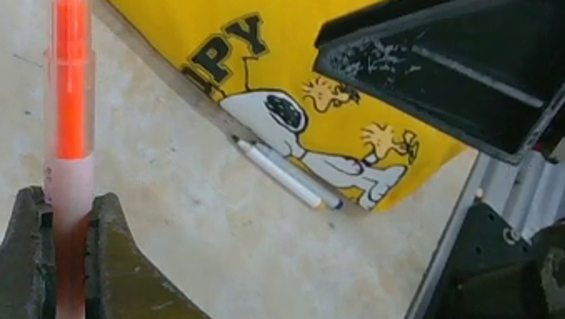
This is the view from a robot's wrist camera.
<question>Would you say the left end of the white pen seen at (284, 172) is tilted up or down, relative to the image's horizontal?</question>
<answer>up</answer>
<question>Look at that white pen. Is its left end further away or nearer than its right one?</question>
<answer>nearer</answer>
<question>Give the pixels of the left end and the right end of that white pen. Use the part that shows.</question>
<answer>(233, 136) and (337, 211)</answer>
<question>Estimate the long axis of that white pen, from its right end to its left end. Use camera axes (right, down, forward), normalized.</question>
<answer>x=-0.75, y=-0.57, z=-0.33</answer>
